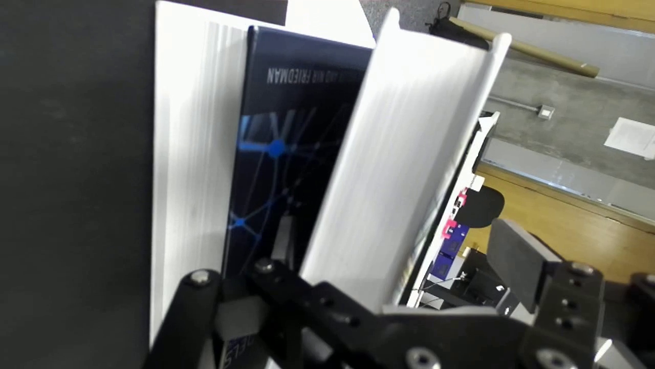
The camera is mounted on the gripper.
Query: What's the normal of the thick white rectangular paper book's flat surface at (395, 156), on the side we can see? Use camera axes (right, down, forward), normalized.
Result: x=-0.06, y=0.28, z=-0.96
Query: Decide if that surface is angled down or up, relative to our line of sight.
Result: Down
